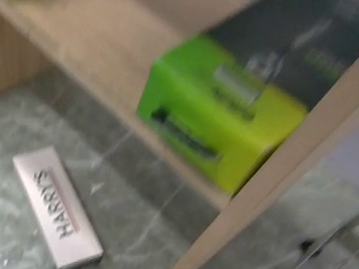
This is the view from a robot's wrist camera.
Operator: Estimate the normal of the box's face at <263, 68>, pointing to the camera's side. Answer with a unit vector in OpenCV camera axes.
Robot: [0.30, -0.65, -0.70]
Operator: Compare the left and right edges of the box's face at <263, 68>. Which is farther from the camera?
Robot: the right edge
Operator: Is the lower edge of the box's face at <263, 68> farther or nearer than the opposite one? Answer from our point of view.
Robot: nearer
